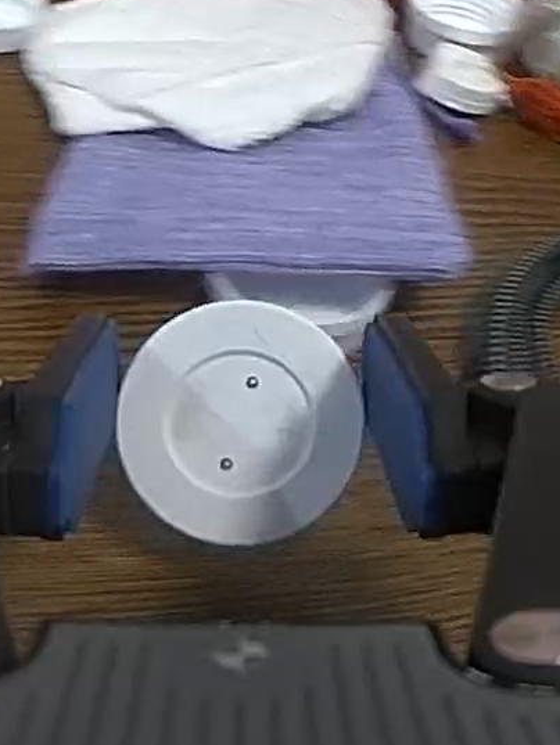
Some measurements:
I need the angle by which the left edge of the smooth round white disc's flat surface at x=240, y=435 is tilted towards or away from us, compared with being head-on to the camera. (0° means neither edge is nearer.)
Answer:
2° away.
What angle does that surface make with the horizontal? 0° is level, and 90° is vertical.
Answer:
35°.
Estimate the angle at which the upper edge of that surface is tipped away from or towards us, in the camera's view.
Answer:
5° away.
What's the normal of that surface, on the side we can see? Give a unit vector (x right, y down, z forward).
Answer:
[0.00, -0.14, -0.99]
